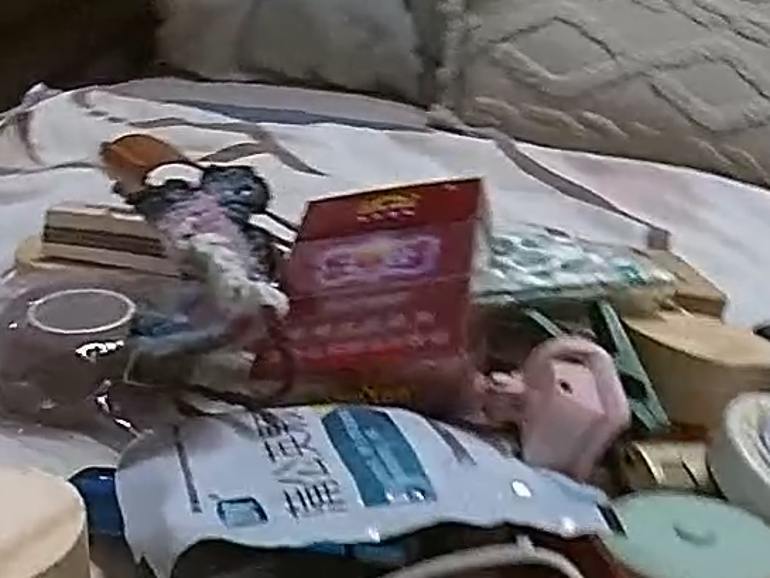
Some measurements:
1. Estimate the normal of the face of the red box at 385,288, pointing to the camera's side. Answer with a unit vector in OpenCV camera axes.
[-0.24, -0.79, -0.57]
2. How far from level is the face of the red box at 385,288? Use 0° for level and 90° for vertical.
26 deg.
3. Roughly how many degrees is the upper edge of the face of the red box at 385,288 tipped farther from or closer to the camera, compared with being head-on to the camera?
Farther by 54 deg.
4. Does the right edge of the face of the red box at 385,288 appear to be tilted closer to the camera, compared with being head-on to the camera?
Yes.
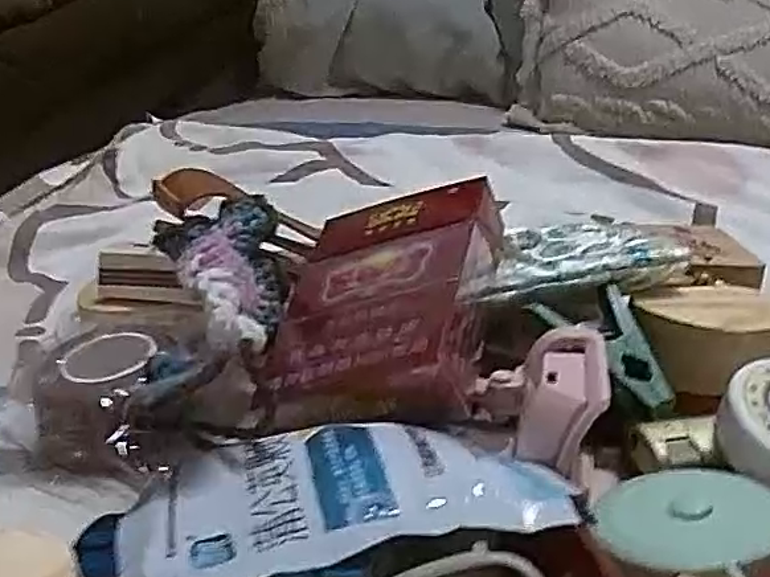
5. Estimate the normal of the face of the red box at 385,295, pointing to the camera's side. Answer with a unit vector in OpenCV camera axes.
[-0.39, -0.76, -0.53]
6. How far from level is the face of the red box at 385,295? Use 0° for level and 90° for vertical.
25 deg.
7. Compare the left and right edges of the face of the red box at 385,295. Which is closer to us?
Right.
